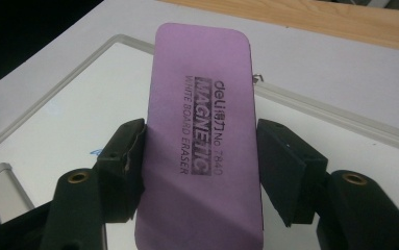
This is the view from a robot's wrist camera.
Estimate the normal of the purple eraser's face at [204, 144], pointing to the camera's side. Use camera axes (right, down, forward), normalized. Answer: x=0.10, y=-0.31, z=-0.95
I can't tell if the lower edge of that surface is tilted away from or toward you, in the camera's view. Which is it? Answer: Toward.
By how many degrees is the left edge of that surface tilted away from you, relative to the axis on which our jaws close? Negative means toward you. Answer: 0
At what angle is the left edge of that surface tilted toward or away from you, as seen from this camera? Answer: Toward by 7°.
